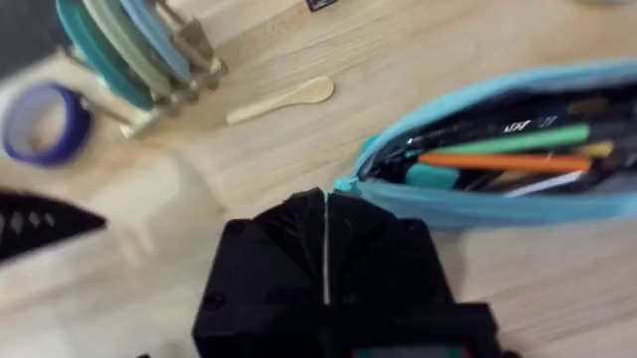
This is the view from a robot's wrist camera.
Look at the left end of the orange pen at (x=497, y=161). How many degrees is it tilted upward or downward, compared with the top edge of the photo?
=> up by 2°
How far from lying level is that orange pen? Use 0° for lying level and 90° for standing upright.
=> 7°
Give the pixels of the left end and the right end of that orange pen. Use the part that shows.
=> (x=418, y=158) and (x=591, y=165)
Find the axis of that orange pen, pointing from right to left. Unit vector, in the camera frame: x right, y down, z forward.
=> (-0.99, -0.05, 0.13)
